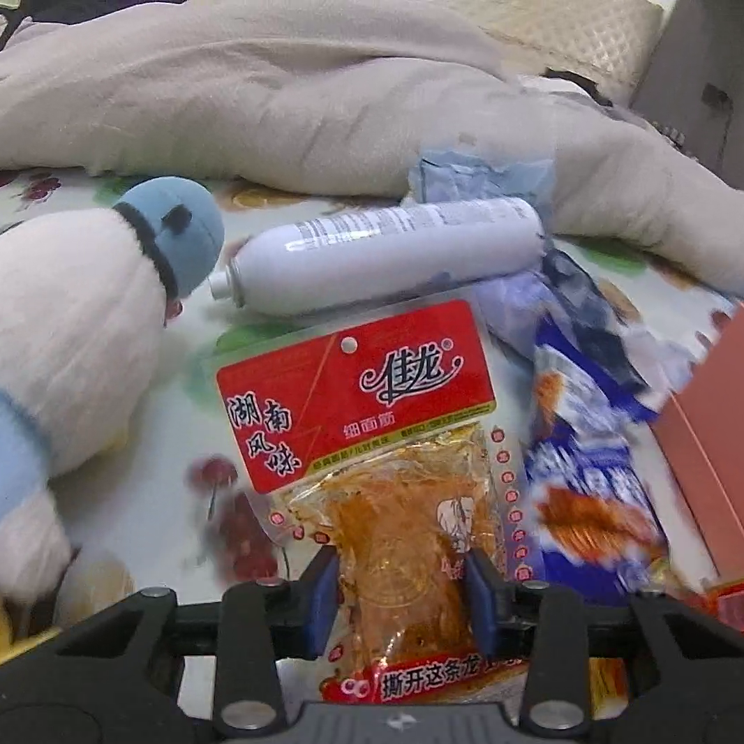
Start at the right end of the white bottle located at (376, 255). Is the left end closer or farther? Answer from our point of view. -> closer
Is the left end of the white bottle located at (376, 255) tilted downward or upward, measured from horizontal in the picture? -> down
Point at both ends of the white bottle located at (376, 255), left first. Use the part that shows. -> (211, 291) and (543, 232)
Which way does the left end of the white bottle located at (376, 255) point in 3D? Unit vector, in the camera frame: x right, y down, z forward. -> [-0.92, 0.24, -0.30]
